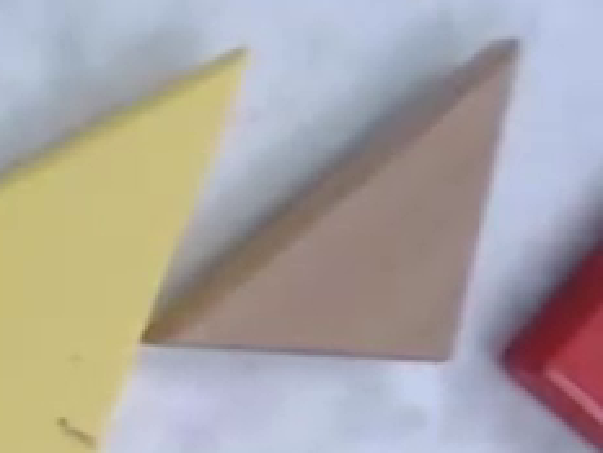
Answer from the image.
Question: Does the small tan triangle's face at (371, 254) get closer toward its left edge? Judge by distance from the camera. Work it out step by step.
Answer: Normal (right, down, forward): x=0.39, y=0.03, z=-0.92
Result: yep

